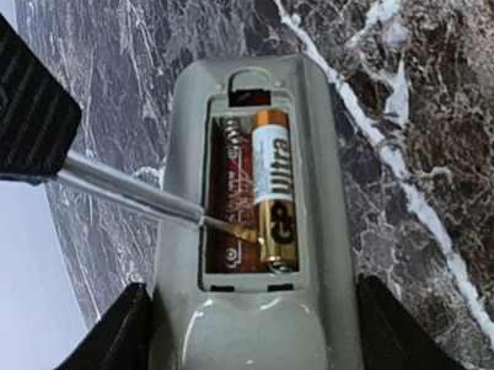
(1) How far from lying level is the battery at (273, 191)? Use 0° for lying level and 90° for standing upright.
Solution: 26°.
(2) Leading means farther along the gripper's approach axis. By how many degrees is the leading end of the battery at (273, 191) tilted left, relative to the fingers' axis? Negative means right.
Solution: 2
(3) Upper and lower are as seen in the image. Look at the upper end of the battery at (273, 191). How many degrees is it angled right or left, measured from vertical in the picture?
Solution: Left by 4°.
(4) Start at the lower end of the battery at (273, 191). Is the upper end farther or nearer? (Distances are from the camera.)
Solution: Farther.
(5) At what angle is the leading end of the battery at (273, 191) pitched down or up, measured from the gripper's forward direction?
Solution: Up by 28°.
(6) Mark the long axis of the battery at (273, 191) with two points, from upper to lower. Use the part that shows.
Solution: (267, 109) and (280, 272)
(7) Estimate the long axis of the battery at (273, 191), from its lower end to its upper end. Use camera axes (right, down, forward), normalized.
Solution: [-0.04, -0.92, 0.40]
